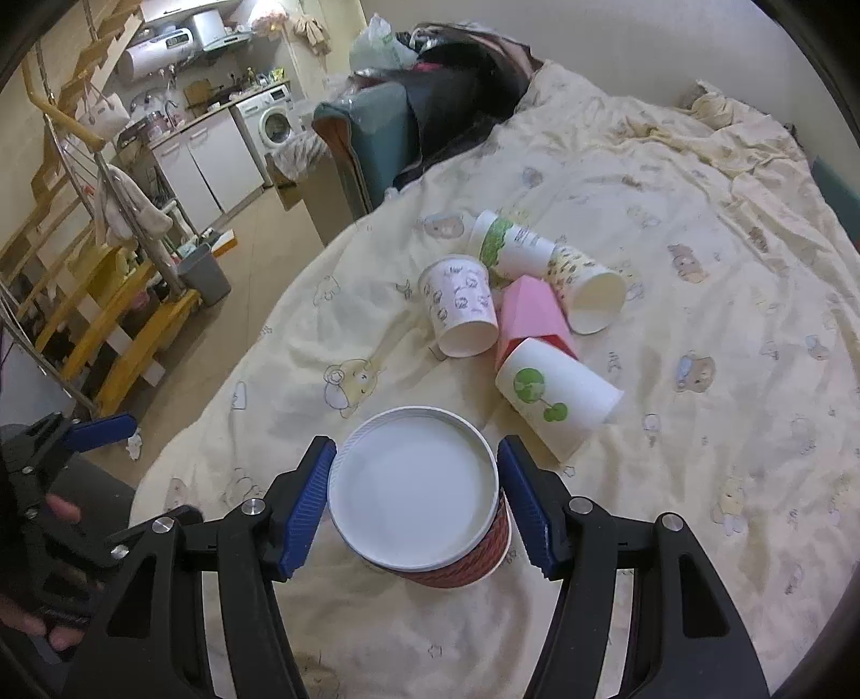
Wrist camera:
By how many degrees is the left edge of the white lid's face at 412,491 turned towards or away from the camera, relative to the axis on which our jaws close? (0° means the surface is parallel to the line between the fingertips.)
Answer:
9 deg away from the camera
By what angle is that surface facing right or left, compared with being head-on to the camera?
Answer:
10 deg left
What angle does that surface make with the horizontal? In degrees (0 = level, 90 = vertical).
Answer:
4 deg
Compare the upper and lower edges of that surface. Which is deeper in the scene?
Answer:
The upper edge
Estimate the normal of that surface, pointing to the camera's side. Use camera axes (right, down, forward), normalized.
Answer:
x=-0.12, y=-0.62, z=-0.78
